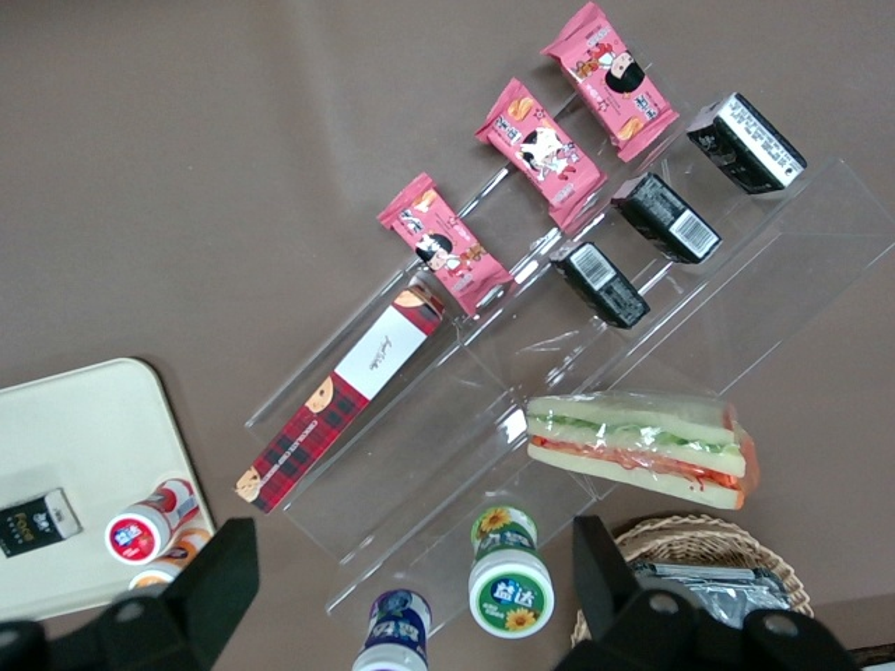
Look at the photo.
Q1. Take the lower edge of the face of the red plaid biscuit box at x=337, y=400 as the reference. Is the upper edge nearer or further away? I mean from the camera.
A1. nearer

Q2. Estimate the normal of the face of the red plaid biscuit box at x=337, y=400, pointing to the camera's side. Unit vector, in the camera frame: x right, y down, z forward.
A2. x=-0.05, y=0.20, z=-0.98

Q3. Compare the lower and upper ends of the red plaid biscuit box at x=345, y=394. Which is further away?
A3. lower

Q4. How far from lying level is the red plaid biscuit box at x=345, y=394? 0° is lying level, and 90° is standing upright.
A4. 1°

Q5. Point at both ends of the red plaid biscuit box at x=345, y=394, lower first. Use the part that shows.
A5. x=249, y=502 and x=432, y=295

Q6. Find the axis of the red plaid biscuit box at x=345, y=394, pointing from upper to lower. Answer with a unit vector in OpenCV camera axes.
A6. x=-0.66, y=0.73, z=0.18

